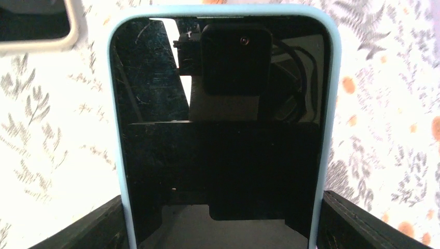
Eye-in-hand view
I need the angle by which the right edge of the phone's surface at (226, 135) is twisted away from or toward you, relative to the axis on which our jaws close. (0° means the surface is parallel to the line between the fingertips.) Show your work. Normal (right, down, forward): x=-0.02, y=0.24, z=-0.97
Line between the fingertips: x=1.00, y=-0.01, z=-0.04
Result: away by 1°
